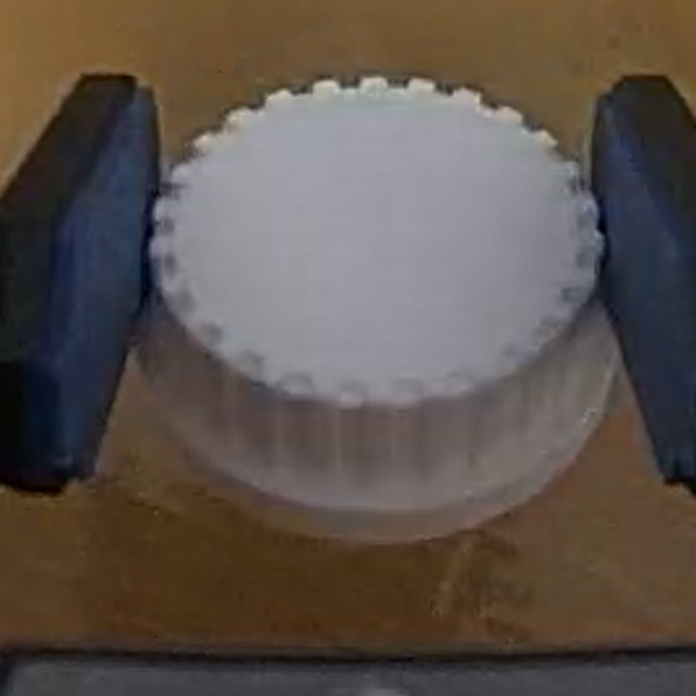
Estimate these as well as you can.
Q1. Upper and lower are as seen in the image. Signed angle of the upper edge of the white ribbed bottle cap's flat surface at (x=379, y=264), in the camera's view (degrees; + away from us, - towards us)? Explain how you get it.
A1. Normal (right, down, forward): x=0.03, y=-0.64, z=-0.77
Result: 42

